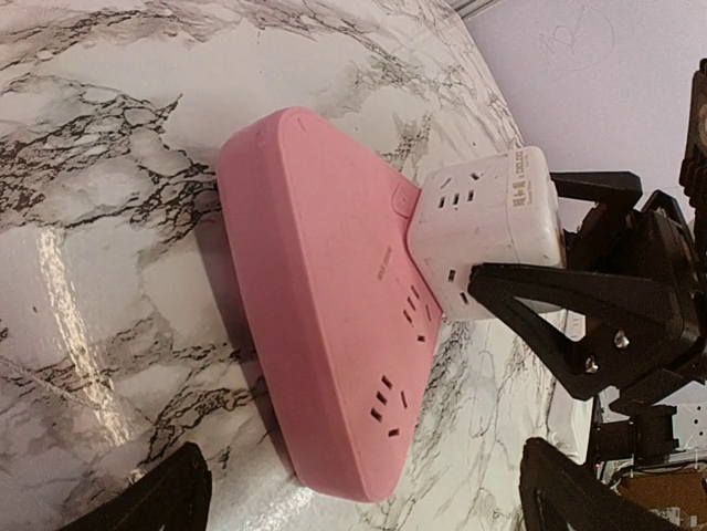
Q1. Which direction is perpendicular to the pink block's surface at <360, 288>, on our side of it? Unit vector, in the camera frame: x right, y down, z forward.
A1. x=0.82, y=-0.16, z=-0.55

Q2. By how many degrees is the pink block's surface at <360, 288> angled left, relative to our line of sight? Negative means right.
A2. -57

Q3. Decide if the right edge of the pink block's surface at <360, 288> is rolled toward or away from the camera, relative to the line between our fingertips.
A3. away from the camera

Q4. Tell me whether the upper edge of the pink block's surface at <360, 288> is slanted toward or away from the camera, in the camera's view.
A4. away from the camera

